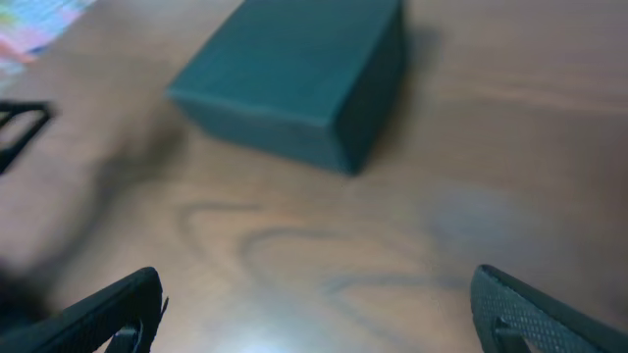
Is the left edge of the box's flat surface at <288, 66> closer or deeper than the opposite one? Deeper.
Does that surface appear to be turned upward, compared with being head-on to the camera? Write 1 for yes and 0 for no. 1
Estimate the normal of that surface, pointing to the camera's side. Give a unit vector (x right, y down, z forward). x=-0.29, y=-0.49, z=-0.82
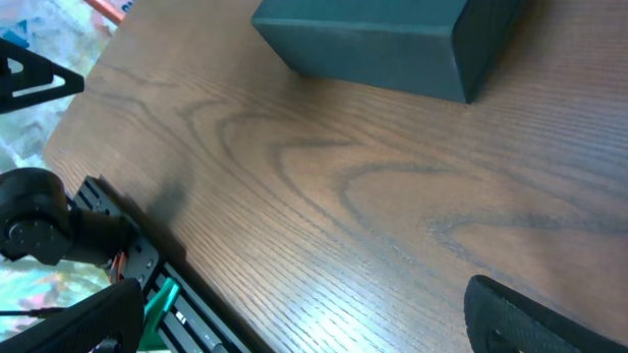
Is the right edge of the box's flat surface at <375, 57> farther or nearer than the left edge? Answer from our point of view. Nearer.
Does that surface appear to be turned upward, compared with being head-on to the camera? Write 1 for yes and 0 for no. 0
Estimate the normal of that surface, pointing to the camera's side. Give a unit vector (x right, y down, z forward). x=-0.47, y=0.88, z=-0.08
